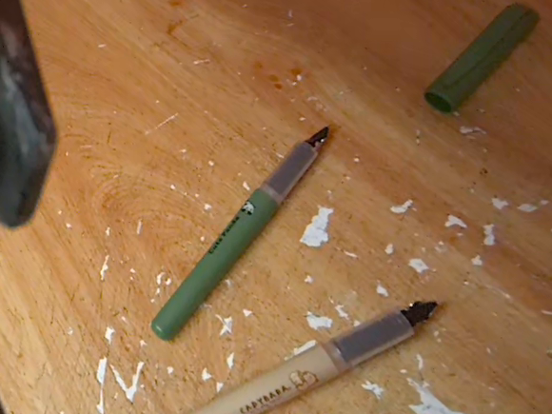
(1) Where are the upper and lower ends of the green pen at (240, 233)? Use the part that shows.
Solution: (326, 127) and (157, 335)
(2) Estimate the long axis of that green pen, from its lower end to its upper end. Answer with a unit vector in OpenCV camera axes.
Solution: x=0.60, y=-0.75, z=0.28
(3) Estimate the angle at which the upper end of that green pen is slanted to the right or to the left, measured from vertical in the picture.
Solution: To the right by 39 degrees
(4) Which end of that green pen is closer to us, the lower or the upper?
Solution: The lower end
